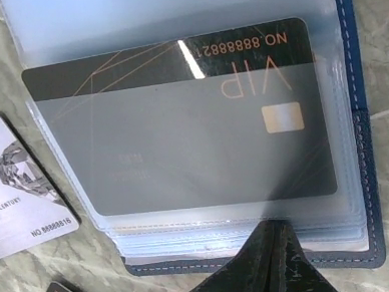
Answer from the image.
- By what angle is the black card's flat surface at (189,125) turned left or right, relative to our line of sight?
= left by 22°
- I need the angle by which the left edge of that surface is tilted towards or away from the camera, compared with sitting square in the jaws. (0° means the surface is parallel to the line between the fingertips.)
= away from the camera by 8°
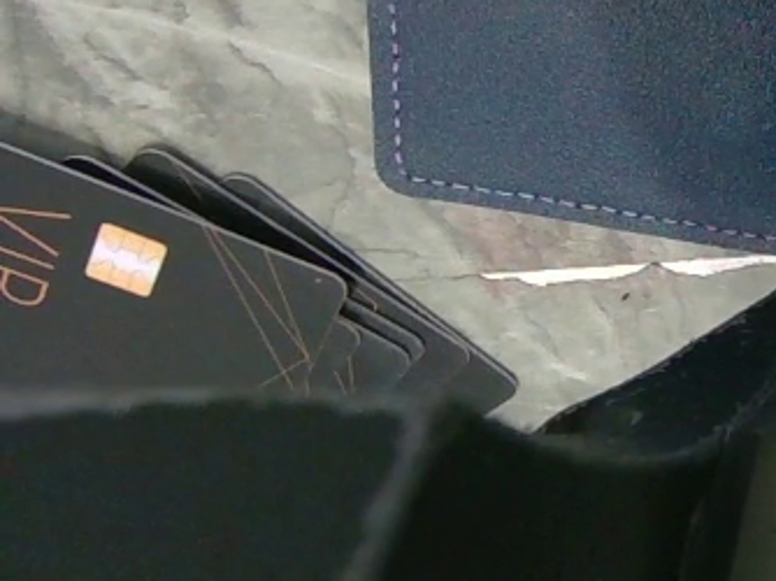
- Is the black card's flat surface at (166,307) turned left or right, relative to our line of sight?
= left
